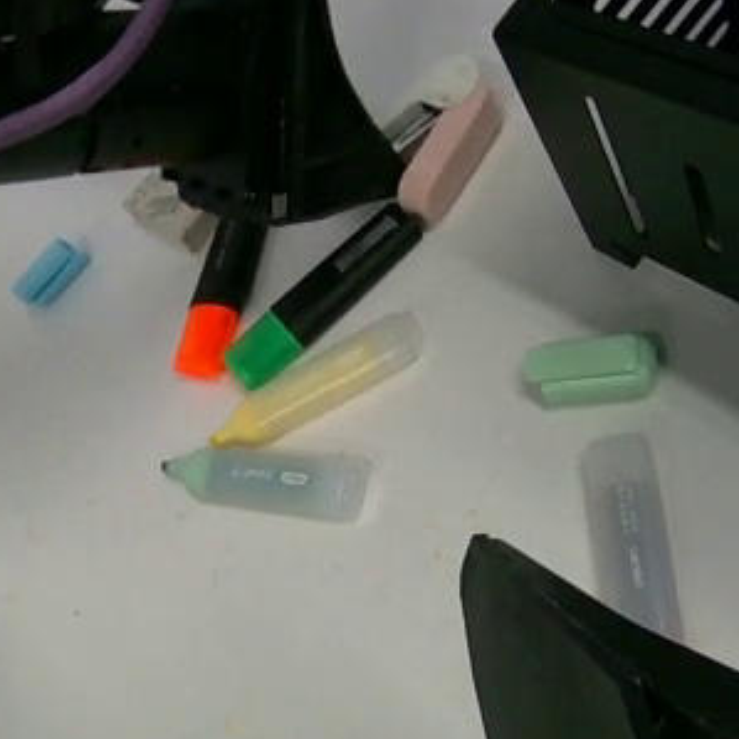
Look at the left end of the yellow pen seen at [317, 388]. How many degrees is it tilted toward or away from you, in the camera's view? 15 deg away from me.
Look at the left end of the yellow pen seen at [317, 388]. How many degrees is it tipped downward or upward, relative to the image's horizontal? 29 deg downward.
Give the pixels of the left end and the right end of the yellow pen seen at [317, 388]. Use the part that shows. [213, 445] and [421, 329]
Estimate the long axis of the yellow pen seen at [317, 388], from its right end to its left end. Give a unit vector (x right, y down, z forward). (-0.86, 0.47, 0.19)
